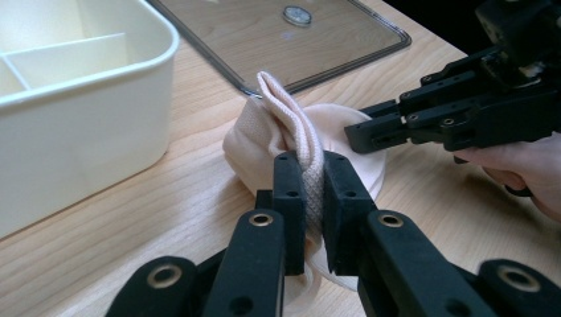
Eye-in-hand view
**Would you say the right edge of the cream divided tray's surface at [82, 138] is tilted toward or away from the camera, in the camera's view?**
Away.

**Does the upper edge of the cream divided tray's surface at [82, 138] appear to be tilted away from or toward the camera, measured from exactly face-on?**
Toward.

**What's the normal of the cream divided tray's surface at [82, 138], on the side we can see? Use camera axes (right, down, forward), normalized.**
[0.68, 0.70, -0.22]

